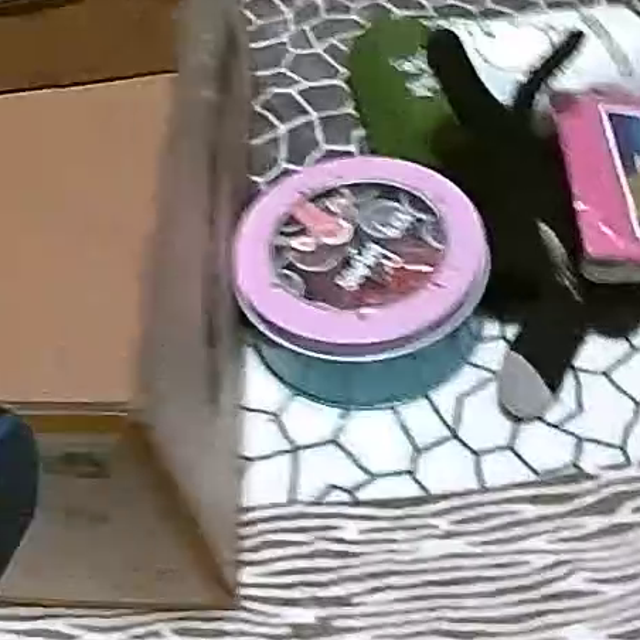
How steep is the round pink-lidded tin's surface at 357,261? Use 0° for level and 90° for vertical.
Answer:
1°.
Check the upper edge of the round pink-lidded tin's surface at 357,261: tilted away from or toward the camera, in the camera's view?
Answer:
Away.
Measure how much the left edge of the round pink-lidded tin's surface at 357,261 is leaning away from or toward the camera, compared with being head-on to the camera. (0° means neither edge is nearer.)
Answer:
Away by 6°.
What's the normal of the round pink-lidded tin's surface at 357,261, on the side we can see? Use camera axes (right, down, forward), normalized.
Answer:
(-0.11, -0.60, -0.79)
